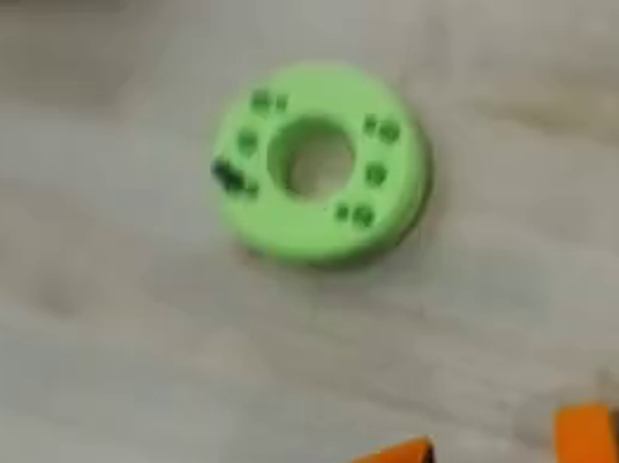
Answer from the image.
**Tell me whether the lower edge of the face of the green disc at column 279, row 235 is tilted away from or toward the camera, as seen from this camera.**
Toward

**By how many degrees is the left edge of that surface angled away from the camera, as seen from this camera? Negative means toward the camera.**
24

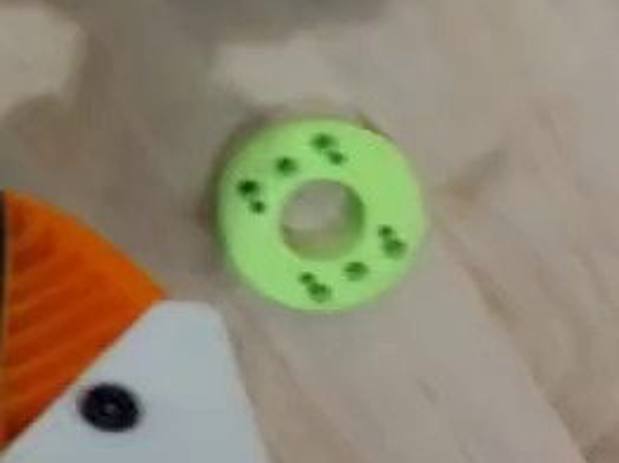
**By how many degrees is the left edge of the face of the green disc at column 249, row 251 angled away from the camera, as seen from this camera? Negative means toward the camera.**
-12

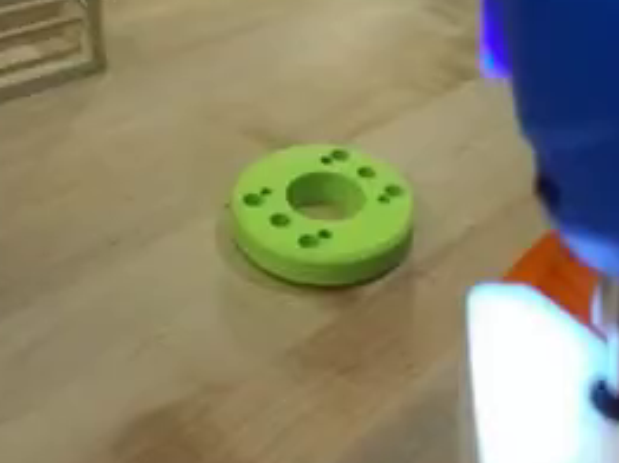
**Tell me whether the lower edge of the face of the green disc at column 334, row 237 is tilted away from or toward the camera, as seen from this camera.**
Toward

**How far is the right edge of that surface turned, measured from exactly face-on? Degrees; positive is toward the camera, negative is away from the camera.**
-6

